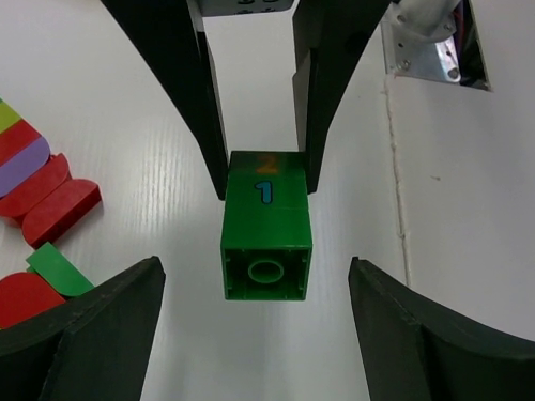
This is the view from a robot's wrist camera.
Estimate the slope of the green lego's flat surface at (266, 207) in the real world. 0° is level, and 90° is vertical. 28°
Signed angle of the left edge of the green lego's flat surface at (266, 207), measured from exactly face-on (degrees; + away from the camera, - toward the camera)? -1
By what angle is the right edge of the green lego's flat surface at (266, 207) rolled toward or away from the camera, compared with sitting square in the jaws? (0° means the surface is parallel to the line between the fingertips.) 2° away
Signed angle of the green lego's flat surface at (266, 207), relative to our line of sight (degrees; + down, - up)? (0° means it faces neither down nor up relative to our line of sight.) -49
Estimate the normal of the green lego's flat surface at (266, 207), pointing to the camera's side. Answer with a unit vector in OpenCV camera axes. x=0.02, y=-0.76, z=-0.65
